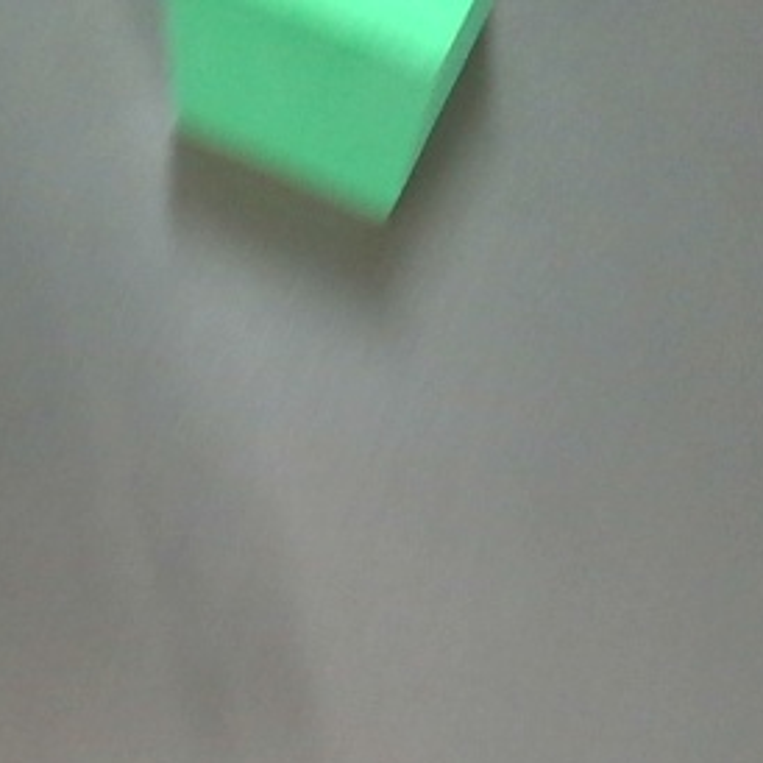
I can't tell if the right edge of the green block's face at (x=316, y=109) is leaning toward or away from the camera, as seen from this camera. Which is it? Toward the camera
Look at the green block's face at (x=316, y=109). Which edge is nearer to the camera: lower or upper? The upper edge
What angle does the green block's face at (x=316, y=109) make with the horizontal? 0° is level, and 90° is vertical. 87°
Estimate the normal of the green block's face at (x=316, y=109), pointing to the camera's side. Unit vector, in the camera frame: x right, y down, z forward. (-0.35, 0.85, -0.39)
